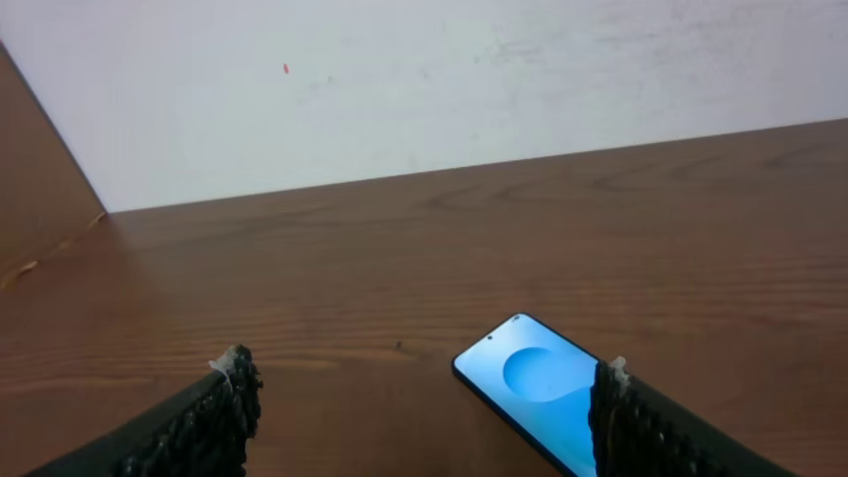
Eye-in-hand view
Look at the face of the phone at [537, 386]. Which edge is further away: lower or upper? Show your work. Normal (right, down, forward): x=-0.17, y=-0.83, z=-0.53
Result: upper
